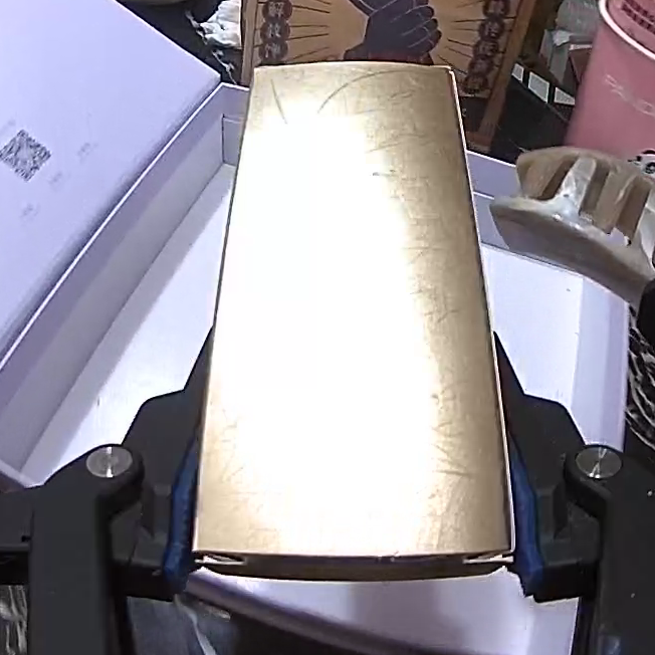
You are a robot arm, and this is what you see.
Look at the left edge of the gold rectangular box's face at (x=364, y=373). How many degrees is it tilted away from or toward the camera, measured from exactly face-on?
Toward by 3 degrees.
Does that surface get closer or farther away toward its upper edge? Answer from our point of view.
Farther away.
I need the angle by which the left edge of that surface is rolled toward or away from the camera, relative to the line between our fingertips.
Toward by 1 degree.
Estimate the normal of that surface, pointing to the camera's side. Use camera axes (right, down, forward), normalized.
(0.01, -0.44, -0.90)
